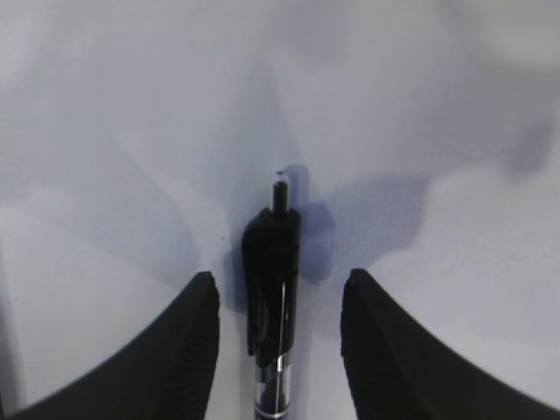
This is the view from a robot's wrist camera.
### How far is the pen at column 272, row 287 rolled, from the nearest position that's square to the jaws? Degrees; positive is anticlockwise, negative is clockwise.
-1

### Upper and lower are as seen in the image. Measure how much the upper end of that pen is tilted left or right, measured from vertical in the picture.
right by 1°

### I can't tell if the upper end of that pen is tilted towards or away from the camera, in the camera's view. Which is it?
towards the camera

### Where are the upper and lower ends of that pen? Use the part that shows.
column 275, row 172 and column 268, row 419

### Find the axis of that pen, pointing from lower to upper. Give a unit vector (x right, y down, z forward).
x=0.03, y=-0.93, z=-0.37

